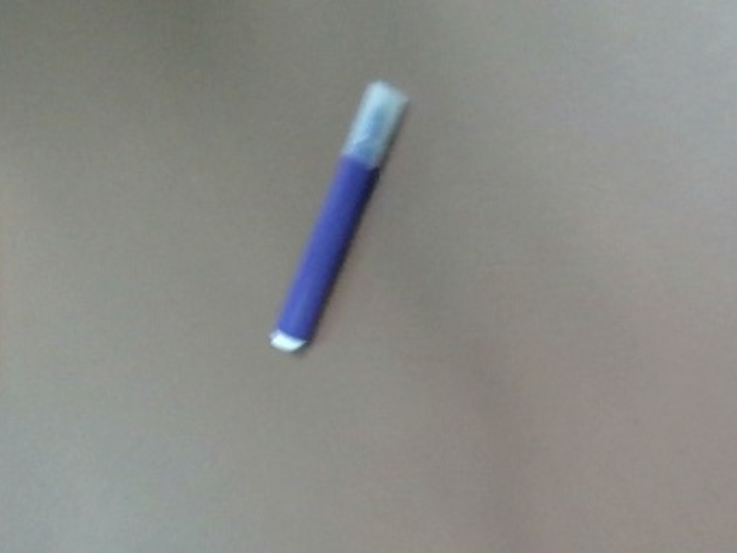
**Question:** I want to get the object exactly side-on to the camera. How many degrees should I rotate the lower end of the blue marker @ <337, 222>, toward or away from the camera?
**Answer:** turn it 5 degrees toward the camera

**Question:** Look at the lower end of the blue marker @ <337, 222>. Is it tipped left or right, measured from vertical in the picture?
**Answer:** left

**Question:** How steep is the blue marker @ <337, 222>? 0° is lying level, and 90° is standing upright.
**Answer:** 2 degrees

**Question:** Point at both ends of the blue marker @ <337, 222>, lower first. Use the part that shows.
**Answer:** <283, 350> and <394, 87>

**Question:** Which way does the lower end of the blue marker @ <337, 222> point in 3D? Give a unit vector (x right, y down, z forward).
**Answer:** [-0.42, 0.90, 0.12]

